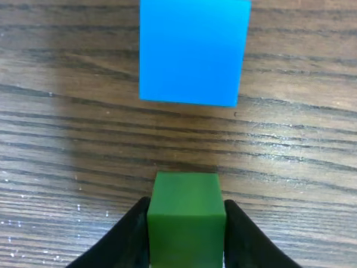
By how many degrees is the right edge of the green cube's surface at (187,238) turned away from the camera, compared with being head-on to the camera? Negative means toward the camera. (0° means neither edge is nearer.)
0
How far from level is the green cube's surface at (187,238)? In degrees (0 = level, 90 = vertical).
5°
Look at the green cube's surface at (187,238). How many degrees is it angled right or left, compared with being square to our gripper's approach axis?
1° right
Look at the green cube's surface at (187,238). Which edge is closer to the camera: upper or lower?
Upper
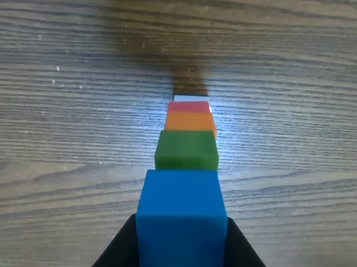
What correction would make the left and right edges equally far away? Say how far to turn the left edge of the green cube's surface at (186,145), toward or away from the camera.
Turn it 2° toward the camera
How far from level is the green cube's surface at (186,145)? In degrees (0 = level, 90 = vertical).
83°
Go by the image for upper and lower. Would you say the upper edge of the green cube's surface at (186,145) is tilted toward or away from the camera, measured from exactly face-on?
Away
